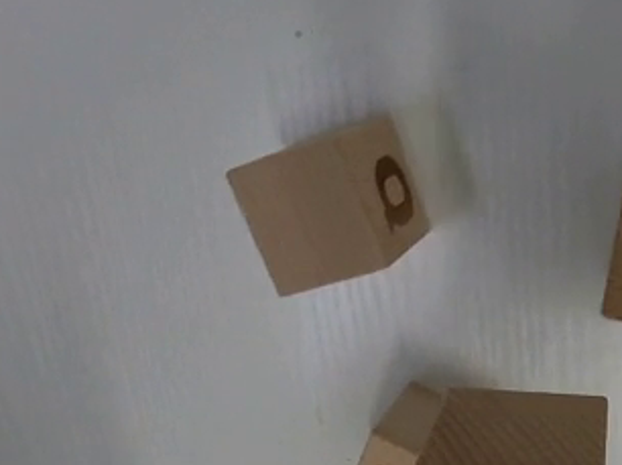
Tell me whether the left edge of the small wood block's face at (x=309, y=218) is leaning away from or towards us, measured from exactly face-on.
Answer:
away from us
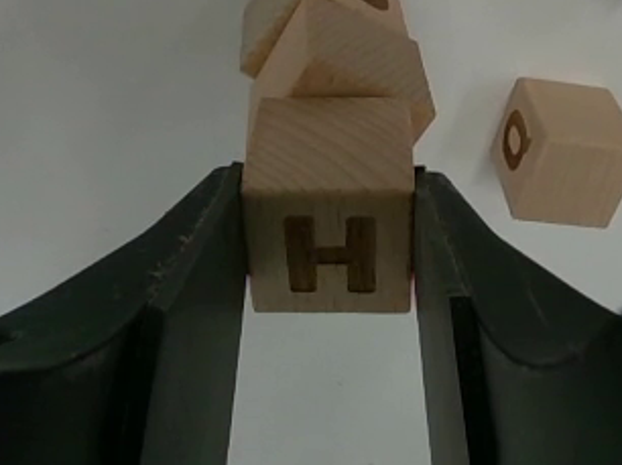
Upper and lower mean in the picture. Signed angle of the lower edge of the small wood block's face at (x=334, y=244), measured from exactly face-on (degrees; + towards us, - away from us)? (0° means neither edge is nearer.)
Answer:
-41
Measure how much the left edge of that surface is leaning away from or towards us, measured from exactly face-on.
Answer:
1 degree away from us
